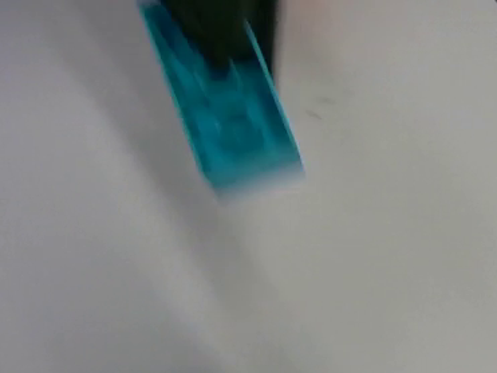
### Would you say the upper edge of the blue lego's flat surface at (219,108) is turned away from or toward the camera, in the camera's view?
Away.

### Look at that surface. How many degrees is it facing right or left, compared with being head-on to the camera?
Left by 19 deg.

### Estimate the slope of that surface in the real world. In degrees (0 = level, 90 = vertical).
21 deg.

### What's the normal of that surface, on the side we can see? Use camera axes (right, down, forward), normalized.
(-0.28, -0.24, -0.93)

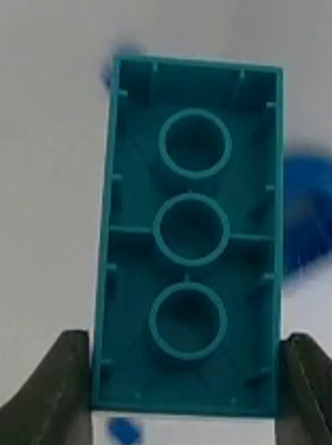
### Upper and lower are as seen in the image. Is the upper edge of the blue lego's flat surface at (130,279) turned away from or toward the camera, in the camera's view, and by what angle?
Away by 14 deg.

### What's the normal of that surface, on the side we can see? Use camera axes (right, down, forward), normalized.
(0.03, -0.31, -0.95)

